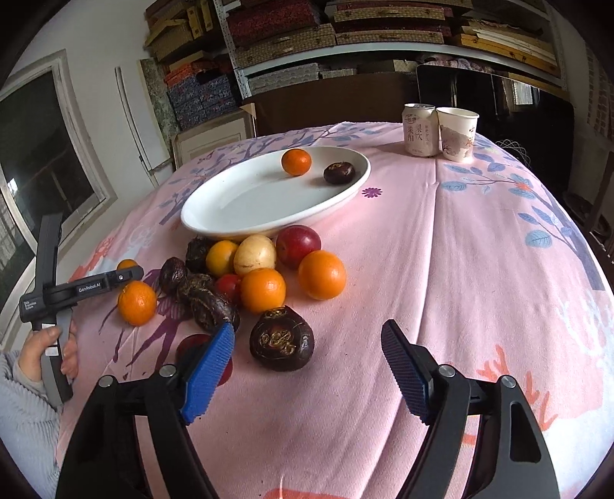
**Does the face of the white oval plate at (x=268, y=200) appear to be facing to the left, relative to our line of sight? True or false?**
True.

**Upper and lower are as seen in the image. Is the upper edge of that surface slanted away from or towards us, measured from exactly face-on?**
Away from us.

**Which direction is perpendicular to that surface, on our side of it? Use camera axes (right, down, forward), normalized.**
(-0.20, -0.75, -0.63)

